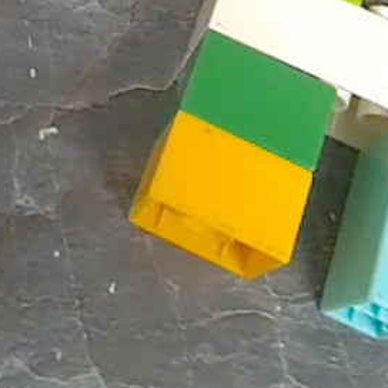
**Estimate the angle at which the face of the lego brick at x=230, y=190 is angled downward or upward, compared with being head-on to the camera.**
Up by 10°.

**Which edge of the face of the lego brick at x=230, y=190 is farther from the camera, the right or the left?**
Right.

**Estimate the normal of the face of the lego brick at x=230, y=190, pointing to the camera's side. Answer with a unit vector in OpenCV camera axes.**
[0.20, -0.16, -0.97]

